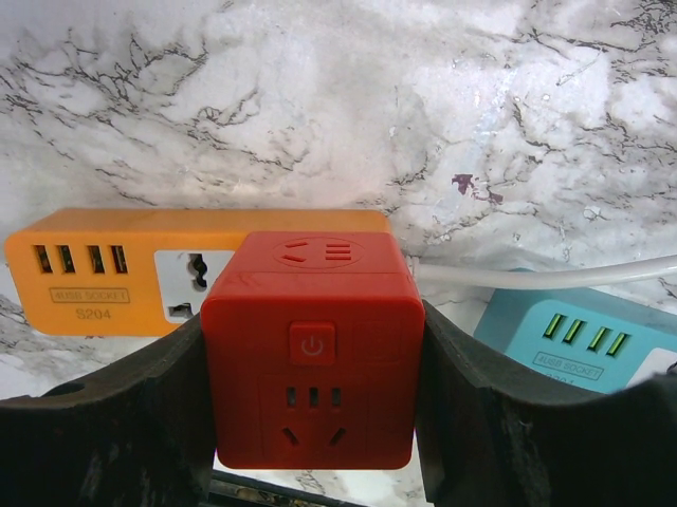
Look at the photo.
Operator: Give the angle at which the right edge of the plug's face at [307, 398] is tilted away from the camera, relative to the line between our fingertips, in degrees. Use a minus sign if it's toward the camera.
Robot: 1
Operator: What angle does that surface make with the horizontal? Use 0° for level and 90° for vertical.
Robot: 5 degrees
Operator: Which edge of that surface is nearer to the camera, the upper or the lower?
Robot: upper
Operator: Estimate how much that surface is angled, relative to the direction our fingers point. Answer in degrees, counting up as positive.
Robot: 32
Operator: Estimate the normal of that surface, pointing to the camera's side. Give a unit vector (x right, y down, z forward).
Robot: [0.01, 0.29, -0.96]
